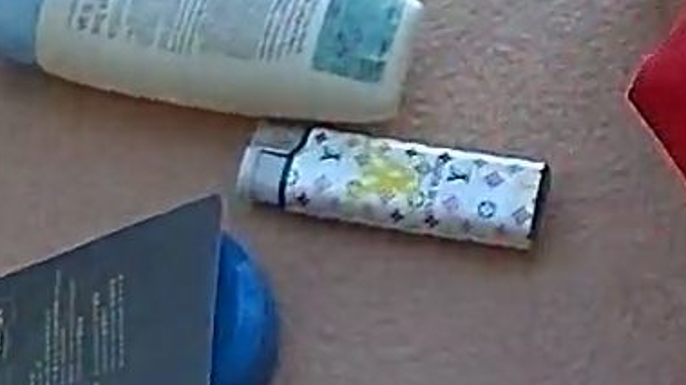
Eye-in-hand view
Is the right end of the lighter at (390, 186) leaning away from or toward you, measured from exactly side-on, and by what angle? 19° toward.
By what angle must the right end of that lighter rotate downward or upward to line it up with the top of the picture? Turn it 8° up.
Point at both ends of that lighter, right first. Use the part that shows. (545, 207) and (238, 161)
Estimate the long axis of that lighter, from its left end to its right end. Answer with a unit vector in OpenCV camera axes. (0.92, 0.11, -0.37)
